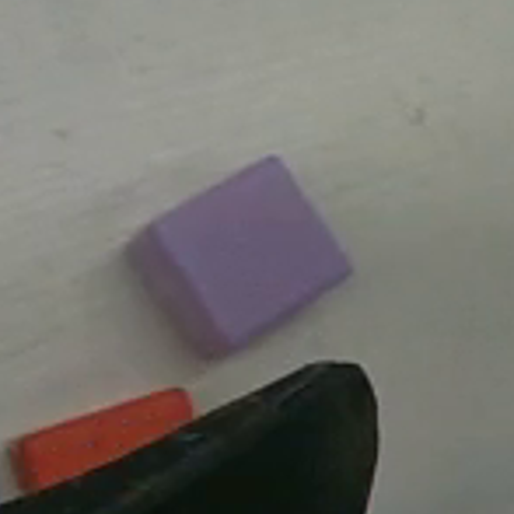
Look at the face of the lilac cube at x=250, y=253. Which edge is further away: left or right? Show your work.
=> Normal (right, down, forward): x=0.21, y=-0.12, z=-0.97
Result: right
